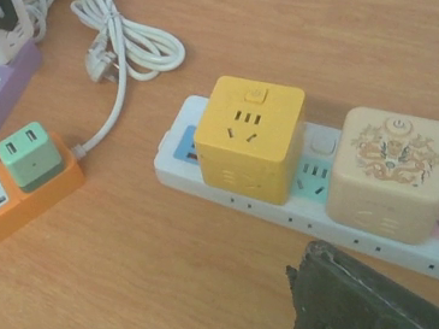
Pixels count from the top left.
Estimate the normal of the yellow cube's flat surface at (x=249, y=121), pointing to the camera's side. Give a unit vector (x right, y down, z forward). [-0.09, -0.50, -0.86]
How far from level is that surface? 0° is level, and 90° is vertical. 3°
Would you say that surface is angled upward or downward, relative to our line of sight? Up
